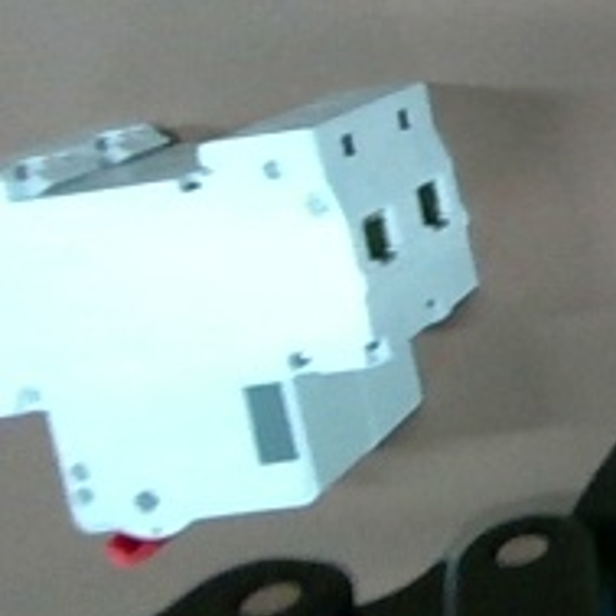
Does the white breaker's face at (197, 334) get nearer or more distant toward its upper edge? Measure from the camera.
Nearer

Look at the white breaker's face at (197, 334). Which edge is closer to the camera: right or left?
Right

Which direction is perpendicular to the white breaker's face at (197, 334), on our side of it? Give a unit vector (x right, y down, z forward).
(-0.51, 0.37, -0.78)

